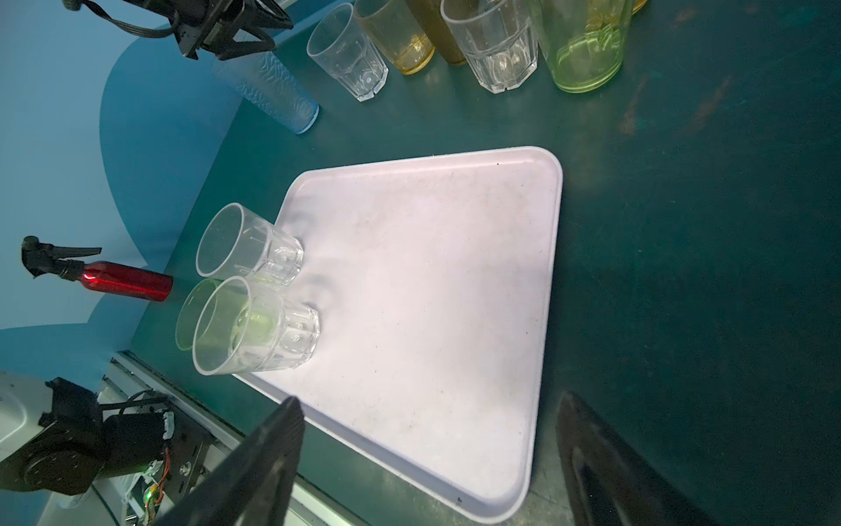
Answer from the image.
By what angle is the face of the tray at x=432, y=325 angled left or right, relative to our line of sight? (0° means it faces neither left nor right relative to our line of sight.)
Left by 28°
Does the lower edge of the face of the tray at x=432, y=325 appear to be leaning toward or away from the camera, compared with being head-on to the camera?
Toward the camera
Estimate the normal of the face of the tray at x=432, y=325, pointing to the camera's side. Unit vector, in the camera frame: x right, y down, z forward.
x=-0.49, y=-0.31, z=-0.81
